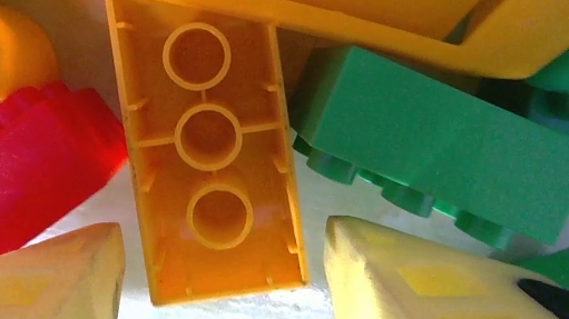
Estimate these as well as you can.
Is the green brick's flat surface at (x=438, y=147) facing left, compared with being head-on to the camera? no
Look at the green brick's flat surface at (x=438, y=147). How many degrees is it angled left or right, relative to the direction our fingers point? 0°
